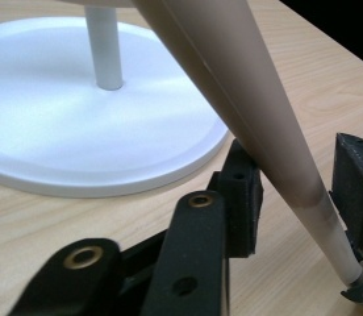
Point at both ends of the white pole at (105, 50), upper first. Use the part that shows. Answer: (99, 6) and (110, 90)
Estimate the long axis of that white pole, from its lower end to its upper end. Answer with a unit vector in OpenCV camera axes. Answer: (0.06, -0.67, -0.74)
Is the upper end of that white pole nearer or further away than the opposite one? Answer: nearer
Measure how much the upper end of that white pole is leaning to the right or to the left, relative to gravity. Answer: 4° left
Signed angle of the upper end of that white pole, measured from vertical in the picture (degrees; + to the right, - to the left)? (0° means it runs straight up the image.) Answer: -7
